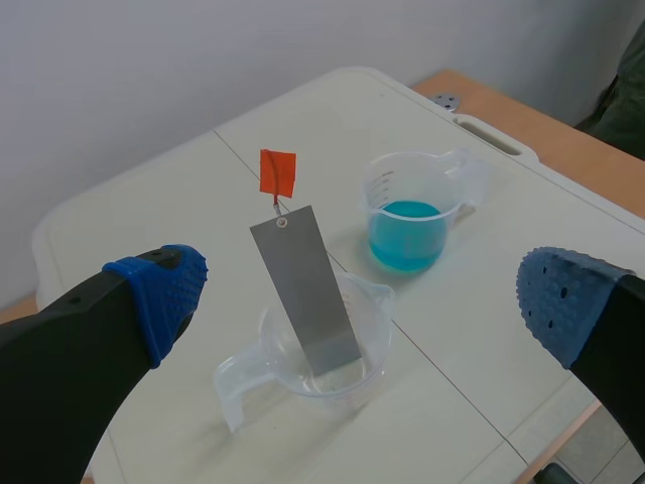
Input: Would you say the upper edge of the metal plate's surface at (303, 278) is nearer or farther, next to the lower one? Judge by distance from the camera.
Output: nearer
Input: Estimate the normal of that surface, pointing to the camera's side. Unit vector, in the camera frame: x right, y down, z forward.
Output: (0.23, 0.33, -0.92)
